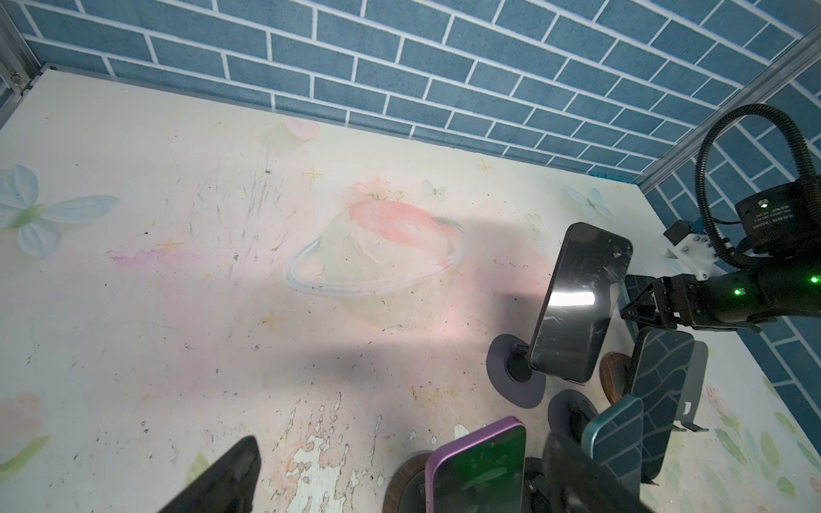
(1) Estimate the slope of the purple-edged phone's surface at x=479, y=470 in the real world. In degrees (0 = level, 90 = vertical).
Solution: 41 deg
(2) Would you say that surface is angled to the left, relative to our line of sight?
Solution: No
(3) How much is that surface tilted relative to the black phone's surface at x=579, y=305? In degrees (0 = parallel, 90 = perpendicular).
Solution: 23 deg
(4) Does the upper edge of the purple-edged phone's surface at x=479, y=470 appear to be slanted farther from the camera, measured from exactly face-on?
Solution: No
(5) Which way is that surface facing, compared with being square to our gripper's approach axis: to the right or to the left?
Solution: Right
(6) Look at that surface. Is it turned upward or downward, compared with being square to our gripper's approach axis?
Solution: Up
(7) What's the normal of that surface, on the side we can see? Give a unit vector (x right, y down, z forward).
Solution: x=0.44, y=0.13, z=-0.89
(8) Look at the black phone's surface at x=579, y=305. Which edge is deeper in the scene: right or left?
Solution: Right
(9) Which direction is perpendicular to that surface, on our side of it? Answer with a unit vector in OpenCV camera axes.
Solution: x=0.07, y=-0.01, z=-1.00
